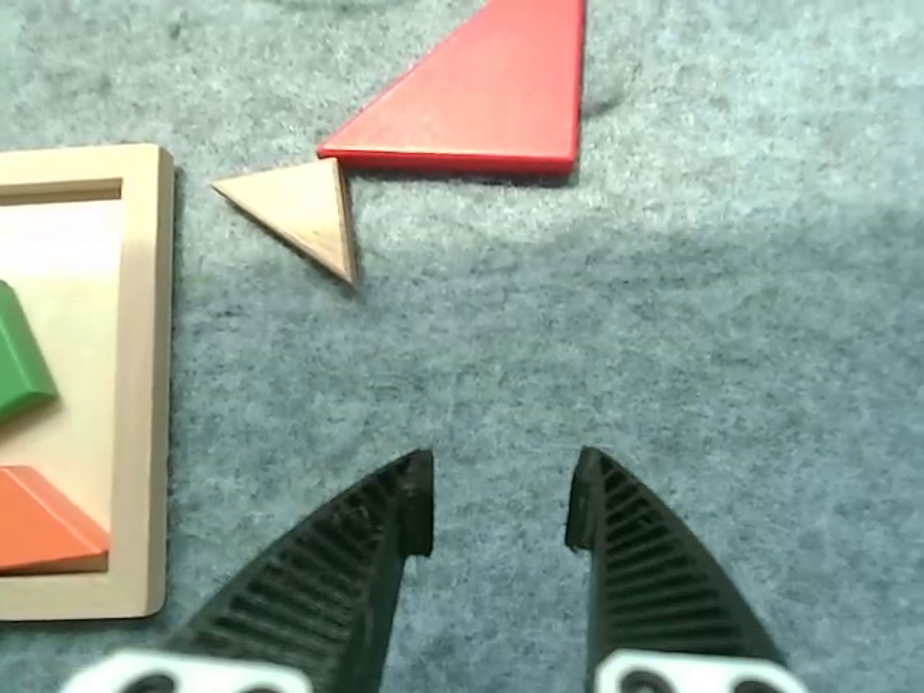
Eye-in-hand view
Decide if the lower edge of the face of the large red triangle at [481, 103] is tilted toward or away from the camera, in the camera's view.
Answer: toward
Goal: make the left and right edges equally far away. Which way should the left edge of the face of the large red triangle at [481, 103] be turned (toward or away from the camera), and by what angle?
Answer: turn it 4 deg toward the camera
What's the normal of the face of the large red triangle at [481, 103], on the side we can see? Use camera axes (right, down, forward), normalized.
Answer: [-0.09, -0.14, -0.99]
